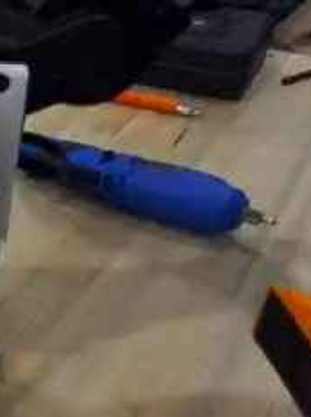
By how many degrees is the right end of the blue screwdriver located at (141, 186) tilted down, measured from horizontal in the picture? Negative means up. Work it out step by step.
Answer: Ends: right (274, 225); left (20, 149)
Result: 17
